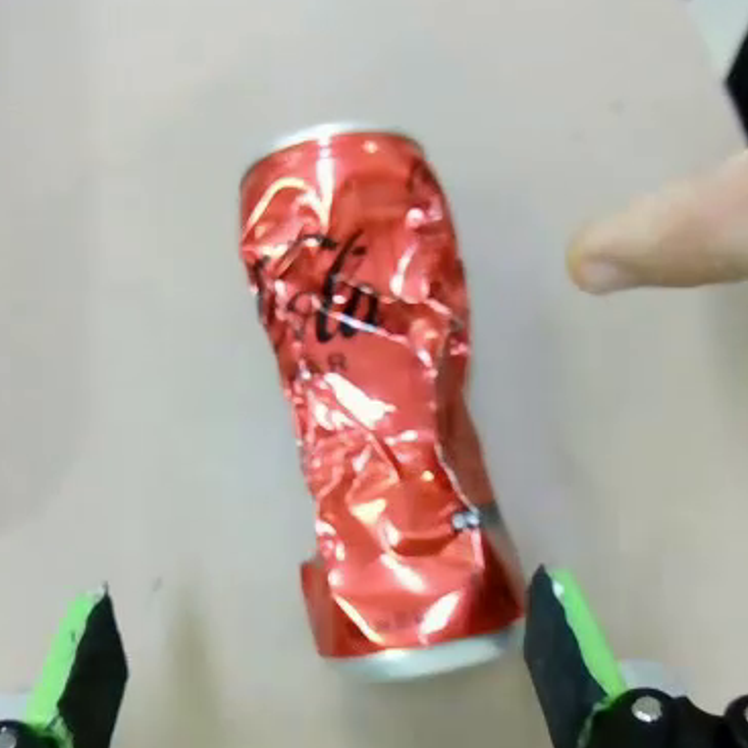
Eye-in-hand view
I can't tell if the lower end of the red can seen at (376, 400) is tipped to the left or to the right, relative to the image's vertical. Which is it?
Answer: Right.
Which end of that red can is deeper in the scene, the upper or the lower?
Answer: Upper.
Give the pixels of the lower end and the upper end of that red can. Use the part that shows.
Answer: (416, 675) and (329, 125)
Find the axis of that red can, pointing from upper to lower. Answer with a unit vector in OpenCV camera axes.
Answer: (0.15, 0.95, -0.28)
